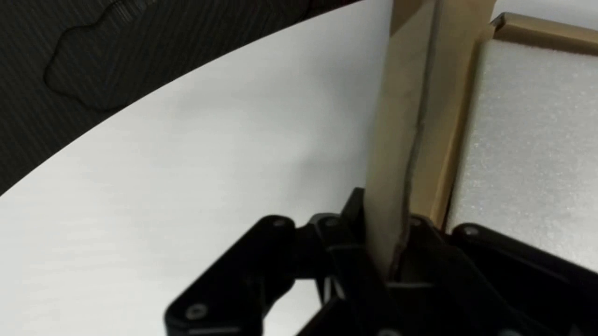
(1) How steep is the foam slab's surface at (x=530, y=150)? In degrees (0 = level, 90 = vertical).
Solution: 3°
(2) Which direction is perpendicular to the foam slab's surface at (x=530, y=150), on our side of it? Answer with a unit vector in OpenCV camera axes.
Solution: (-0.08, 0.02, -1.00)
